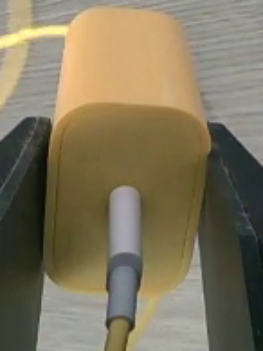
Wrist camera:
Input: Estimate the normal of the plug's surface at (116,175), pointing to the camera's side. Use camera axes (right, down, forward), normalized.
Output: [0.06, 0.53, -0.84]
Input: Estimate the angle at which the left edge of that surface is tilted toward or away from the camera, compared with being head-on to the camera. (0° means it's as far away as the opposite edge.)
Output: 3 degrees toward
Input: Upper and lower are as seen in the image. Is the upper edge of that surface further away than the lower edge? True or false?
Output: false
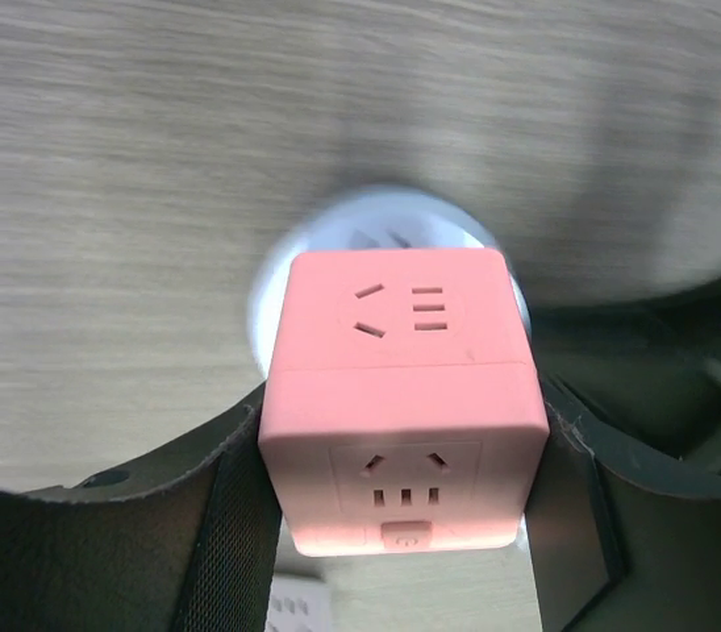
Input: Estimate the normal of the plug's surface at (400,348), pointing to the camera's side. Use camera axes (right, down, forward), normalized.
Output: [-0.07, -0.72, -0.69]
